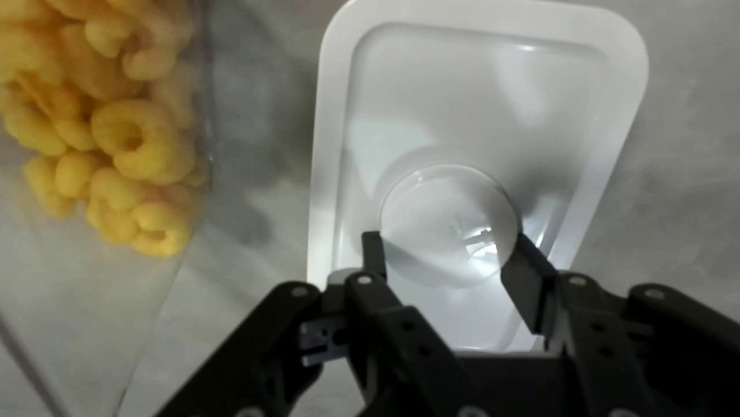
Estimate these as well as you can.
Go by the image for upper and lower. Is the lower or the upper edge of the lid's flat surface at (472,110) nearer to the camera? upper
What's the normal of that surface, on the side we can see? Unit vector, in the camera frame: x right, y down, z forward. (-0.08, 0.52, -0.85)
